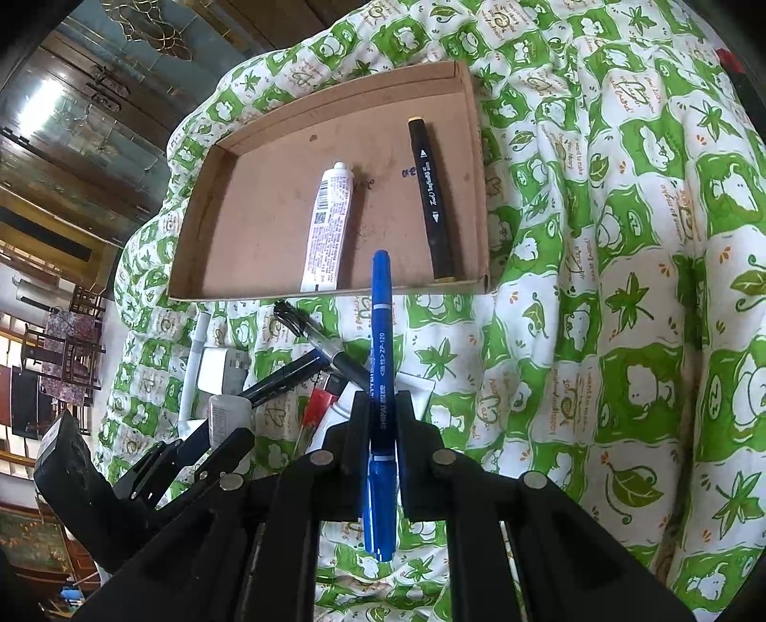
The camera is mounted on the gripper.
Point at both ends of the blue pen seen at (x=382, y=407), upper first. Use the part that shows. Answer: (x=381, y=250) and (x=382, y=561)
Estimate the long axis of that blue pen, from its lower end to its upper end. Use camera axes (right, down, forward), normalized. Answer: x=0.00, y=-0.96, z=0.29
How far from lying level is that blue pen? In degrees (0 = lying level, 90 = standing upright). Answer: 5°.
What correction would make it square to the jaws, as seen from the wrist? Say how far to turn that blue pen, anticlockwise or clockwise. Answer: 0°.
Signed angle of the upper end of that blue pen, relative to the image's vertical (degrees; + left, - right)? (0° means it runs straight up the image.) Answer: 0
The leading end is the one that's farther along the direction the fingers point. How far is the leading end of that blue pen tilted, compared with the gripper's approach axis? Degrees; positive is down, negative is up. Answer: -60
